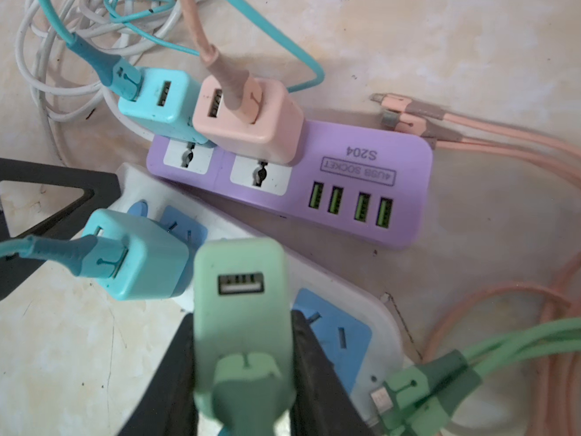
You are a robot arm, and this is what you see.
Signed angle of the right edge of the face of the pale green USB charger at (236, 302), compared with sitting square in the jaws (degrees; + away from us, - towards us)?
2
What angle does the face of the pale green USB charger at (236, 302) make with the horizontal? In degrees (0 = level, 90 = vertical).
25°
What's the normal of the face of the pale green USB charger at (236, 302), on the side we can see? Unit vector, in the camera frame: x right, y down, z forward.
(0.19, -0.05, -0.98)
